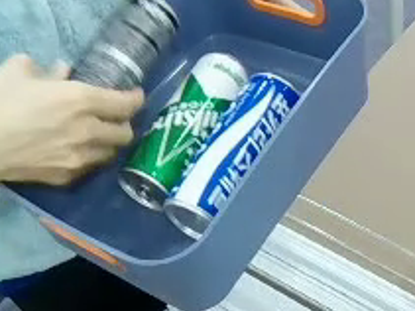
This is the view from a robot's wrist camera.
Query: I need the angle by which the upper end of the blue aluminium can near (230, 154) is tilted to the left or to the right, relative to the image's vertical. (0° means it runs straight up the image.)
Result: 34° to the right
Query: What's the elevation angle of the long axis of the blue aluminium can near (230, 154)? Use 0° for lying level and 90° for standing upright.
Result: 3°
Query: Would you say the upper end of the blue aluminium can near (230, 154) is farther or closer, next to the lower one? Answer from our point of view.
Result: farther
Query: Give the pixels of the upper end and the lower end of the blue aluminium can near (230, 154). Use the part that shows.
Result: (282, 79) and (180, 230)
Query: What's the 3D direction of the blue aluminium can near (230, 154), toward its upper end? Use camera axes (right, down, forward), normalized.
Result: (0.51, -0.75, 0.42)
